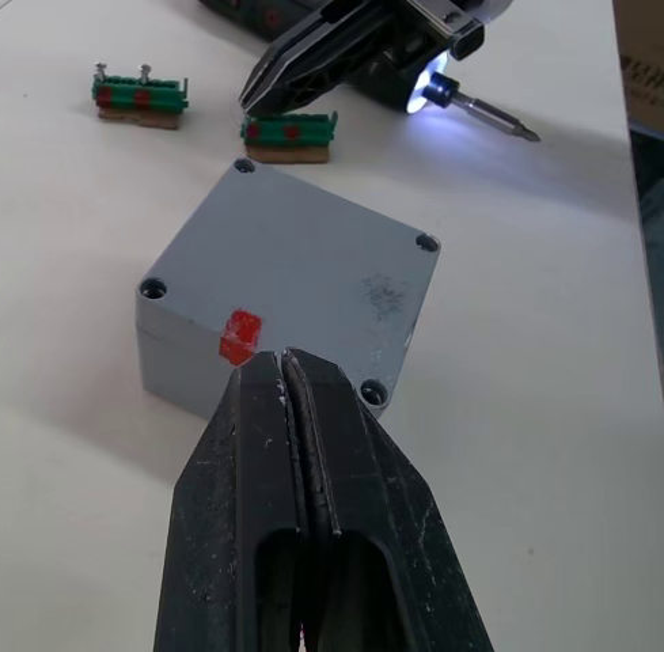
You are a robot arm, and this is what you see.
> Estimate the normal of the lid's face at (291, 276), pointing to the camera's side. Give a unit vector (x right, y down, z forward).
(0.28, -0.56, -0.78)
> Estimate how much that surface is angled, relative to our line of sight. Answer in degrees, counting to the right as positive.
16
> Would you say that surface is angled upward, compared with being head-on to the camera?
Yes.
